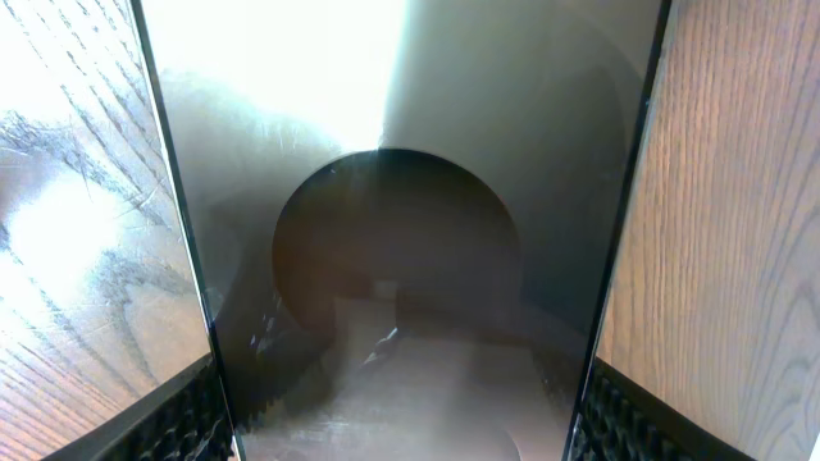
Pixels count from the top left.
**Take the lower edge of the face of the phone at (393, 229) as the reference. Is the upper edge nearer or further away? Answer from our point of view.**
Nearer.

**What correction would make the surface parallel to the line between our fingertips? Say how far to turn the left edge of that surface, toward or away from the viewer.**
0 deg.

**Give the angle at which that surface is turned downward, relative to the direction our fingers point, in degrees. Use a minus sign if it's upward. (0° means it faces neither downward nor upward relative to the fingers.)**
-5

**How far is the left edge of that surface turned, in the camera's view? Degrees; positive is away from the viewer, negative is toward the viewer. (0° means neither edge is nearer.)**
3

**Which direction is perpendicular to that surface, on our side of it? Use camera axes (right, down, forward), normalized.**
x=-0.01, y=0.36, z=-0.93

